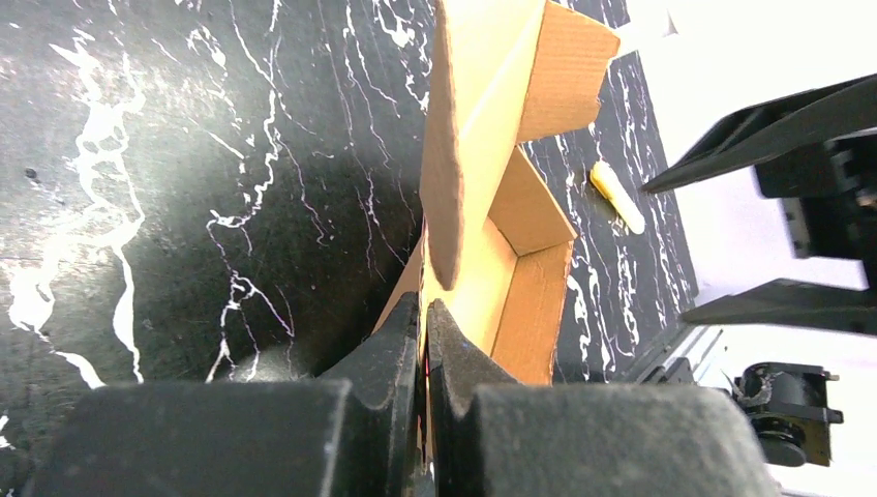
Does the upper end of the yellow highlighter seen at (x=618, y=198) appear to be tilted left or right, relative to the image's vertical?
left
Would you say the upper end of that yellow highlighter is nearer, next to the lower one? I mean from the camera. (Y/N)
Y
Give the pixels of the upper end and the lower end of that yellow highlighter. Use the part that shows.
(x=593, y=164) and (x=643, y=232)
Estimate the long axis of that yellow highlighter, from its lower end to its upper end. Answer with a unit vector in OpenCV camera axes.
[-0.64, -0.48, -0.60]
